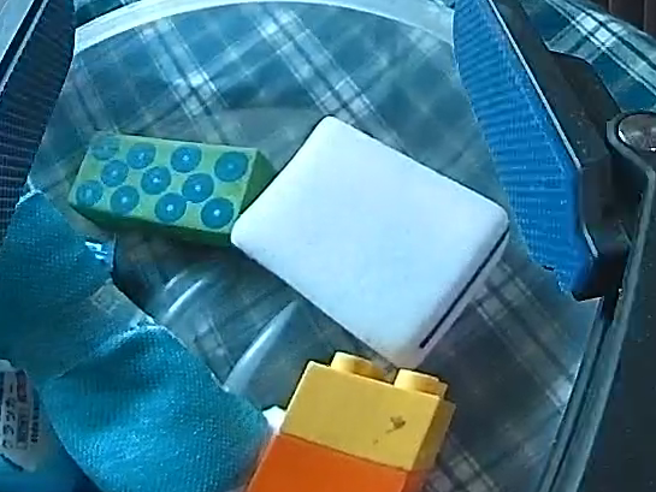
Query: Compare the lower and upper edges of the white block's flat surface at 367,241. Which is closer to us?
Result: the lower edge
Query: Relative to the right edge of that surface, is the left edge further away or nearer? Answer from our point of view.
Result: further away
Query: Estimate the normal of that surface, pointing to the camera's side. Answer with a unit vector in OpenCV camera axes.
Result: x=-0.29, y=-0.27, z=-0.92
